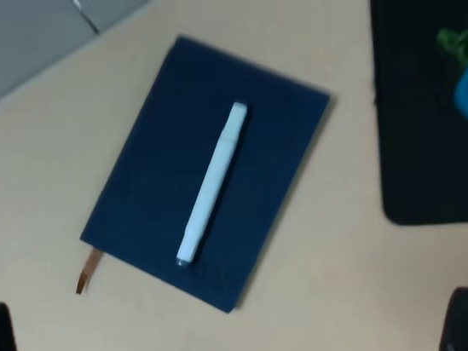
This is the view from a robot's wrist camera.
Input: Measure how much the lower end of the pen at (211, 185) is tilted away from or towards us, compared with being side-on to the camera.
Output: 9 deg towards
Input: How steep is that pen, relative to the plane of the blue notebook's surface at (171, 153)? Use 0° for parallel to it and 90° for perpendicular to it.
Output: 0 deg
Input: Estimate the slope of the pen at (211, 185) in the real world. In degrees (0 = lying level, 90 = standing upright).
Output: 3 deg
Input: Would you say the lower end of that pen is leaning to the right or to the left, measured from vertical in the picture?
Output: left
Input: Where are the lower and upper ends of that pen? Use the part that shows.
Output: (181, 266) and (242, 103)
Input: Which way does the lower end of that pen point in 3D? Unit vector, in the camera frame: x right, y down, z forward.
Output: (-0.34, 0.92, -0.18)
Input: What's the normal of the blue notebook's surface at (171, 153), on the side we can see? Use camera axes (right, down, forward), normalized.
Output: (-0.08, -0.22, -0.97)
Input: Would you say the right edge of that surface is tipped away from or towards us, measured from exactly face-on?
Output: towards
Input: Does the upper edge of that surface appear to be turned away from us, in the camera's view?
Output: yes
